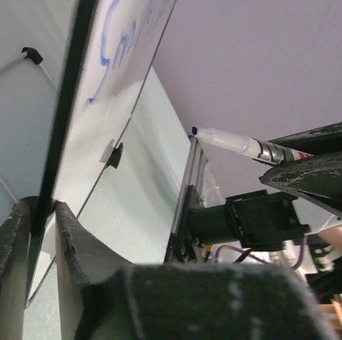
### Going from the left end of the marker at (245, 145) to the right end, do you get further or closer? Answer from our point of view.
Further.

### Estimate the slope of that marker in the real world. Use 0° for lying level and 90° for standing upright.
30°.

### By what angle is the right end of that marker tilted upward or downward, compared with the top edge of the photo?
15° down.

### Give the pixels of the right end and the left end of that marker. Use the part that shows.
(309, 163) and (191, 131)

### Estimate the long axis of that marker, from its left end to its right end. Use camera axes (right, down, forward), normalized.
[0.81, 0.20, 0.56]

